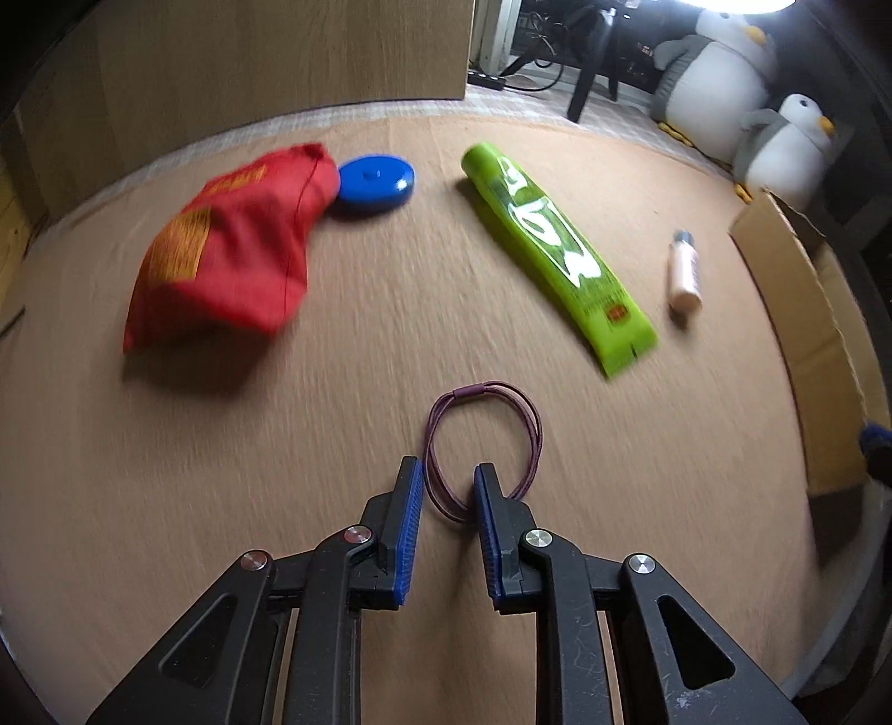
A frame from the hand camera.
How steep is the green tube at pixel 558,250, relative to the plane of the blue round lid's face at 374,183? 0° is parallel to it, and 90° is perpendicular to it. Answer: 4°
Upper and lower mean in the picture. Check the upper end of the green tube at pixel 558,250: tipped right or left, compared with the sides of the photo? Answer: left
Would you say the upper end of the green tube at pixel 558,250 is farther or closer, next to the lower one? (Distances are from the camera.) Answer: farther
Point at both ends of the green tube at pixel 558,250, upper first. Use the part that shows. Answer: 467,150 and 635,362
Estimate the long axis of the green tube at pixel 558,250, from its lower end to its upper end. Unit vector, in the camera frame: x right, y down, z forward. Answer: (-0.51, -0.83, 0.22)
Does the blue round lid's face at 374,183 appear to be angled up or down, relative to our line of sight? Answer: up
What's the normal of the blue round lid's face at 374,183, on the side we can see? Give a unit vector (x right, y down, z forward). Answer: (0.13, -0.40, -0.91)
